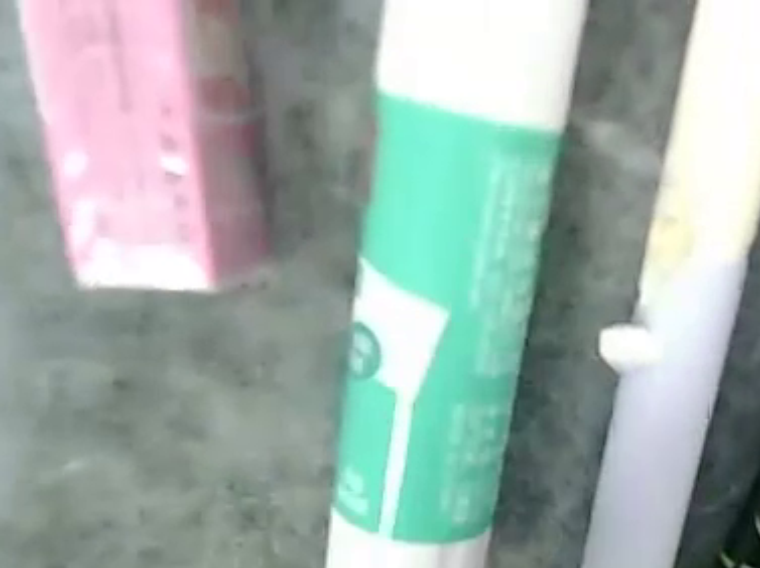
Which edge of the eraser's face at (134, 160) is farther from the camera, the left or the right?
left
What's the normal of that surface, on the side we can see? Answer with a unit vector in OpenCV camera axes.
[-0.20, 0.18, -0.96]
